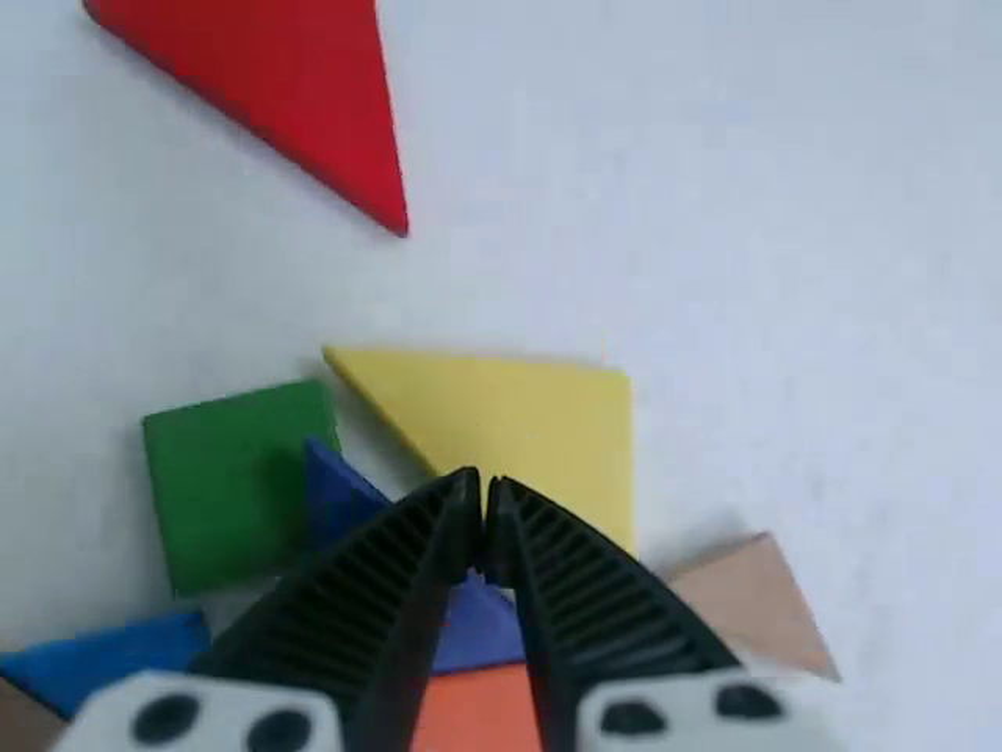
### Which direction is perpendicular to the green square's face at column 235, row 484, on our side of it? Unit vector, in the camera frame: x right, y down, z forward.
x=0.18, y=-0.28, z=-0.94

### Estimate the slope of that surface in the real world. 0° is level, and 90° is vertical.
1 degree

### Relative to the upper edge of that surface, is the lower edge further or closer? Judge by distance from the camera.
closer

